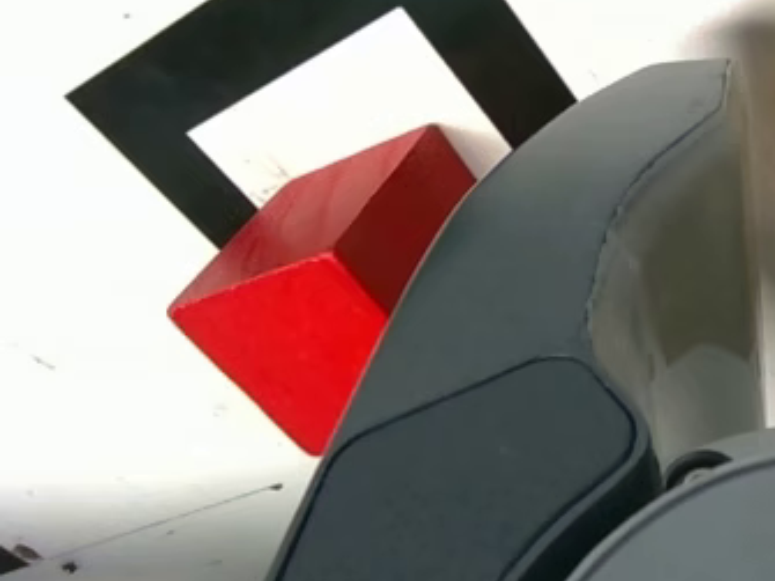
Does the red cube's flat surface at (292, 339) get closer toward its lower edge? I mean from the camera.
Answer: no
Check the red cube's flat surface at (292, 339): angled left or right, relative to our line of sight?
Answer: left
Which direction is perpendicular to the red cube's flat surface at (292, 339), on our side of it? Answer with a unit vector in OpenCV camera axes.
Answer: [-0.44, 0.63, -0.64]
